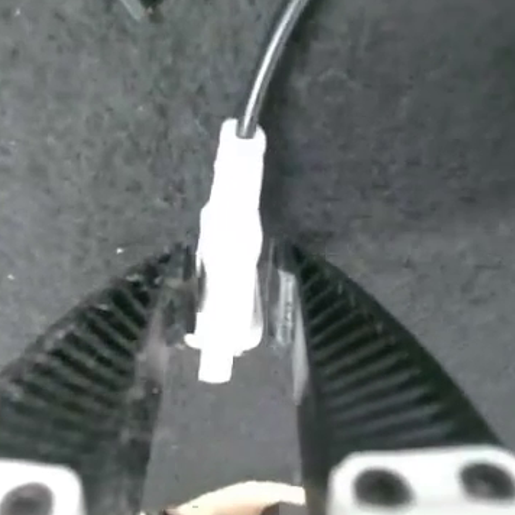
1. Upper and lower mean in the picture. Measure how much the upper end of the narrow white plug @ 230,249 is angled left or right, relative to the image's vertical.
5° right
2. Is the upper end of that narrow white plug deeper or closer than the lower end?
Closer
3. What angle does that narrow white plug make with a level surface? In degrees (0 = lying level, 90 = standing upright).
17°
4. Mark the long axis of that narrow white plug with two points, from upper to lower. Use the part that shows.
241,121 and 219,383
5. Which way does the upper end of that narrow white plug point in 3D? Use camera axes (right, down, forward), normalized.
(0.09, -0.88, -0.46)
